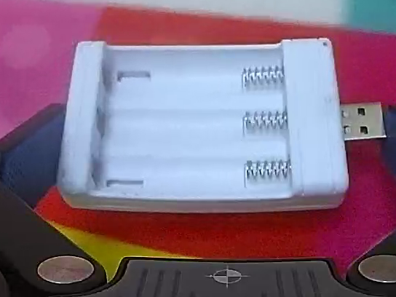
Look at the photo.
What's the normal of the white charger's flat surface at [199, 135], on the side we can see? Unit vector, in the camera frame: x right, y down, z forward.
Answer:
(-0.10, -0.31, -0.94)
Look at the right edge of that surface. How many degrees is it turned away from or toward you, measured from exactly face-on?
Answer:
Toward by 6°
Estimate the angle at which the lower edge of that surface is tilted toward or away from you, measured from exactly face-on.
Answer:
Toward by 20°
